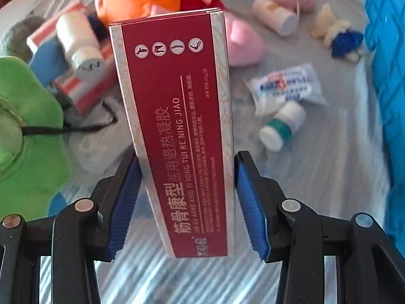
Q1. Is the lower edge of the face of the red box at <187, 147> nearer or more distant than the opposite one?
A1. more distant

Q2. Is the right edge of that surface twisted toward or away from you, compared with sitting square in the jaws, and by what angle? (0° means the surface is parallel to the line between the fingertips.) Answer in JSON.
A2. {"direction": "none", "degrees": 0}

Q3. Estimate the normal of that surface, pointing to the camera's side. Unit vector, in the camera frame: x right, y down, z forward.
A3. [0.06, 0.48, -0.88]

